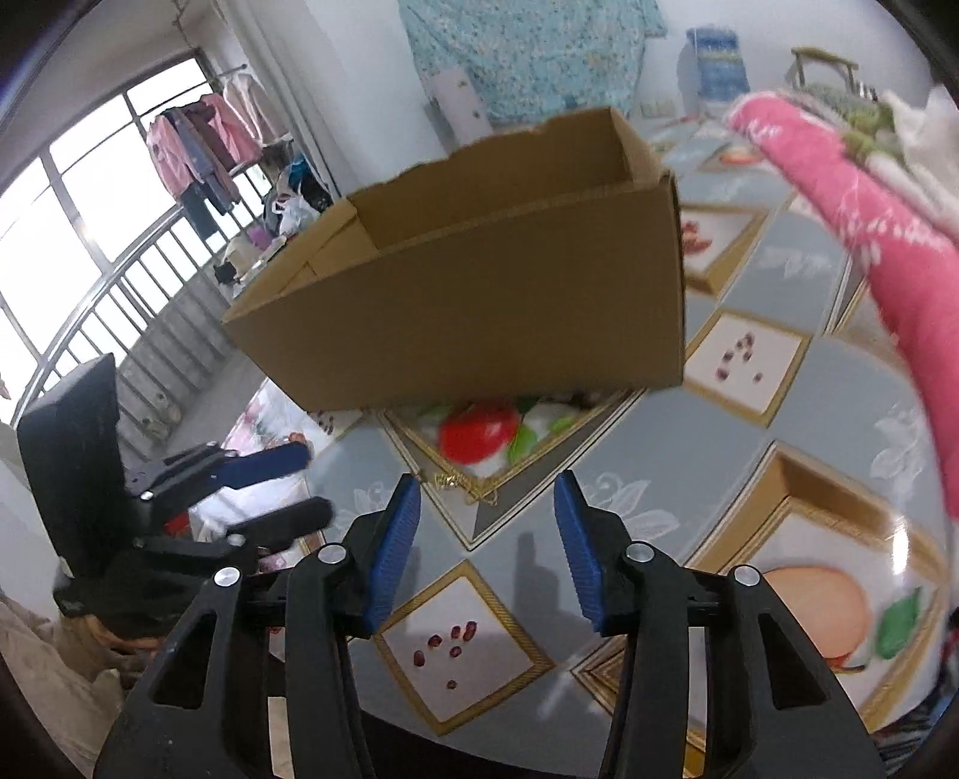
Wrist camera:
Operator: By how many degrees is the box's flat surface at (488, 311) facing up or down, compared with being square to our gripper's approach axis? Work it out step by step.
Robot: Normal (right, down, forward): x=-0.20, y=0.80, z=-0.56
Fingers: x=0.03, y=-0.24, z=0.97
Result: 41 degrees down
